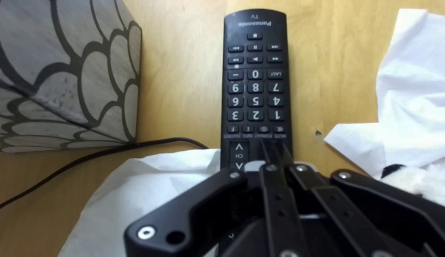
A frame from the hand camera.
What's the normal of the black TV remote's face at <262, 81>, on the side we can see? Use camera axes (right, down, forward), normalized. x=-0.10, y=-0.27, z=-0.96
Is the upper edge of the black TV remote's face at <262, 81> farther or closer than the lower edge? farther
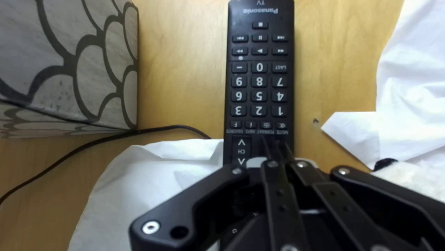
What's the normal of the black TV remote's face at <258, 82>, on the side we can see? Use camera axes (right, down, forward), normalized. x=-0.13, y=-0.12, z=-0.98
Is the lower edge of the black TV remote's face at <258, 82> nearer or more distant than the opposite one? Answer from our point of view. nearer
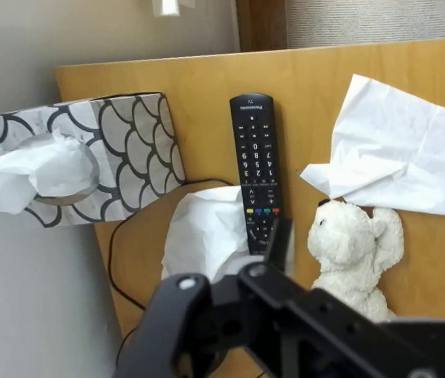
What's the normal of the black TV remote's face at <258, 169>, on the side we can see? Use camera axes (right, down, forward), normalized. x=-0.34, y=0.31, z=-0.89
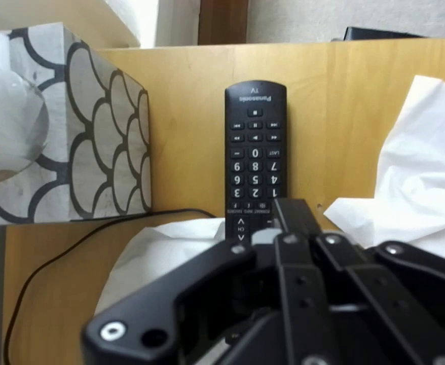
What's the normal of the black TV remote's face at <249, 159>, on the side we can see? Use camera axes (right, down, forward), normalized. x=-0.19, y=-0.02, z=-0.98
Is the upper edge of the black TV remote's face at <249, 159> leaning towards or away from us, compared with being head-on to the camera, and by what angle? 4° away
